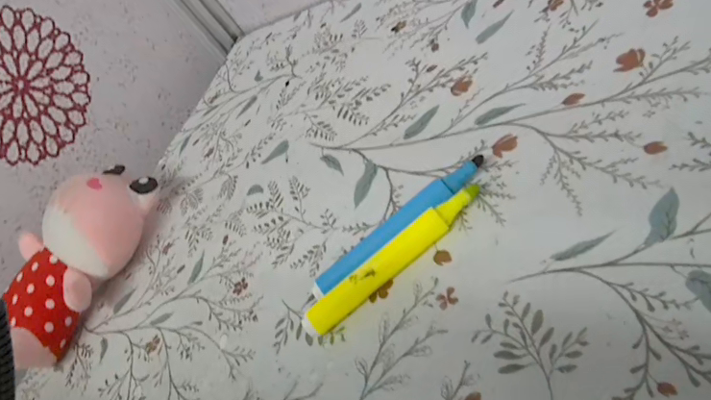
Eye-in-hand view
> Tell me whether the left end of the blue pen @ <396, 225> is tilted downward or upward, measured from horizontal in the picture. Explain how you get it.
Ends: left <314, 290>; right <483, 156>
Result: Downward
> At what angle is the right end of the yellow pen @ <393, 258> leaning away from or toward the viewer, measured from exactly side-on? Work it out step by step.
Ends: right <477, 187>; left <311, 326>
Axis, left to right (right, down, forward): x=0.77, y=-0.64, z=-0.02
Result: 2° toward the viewer
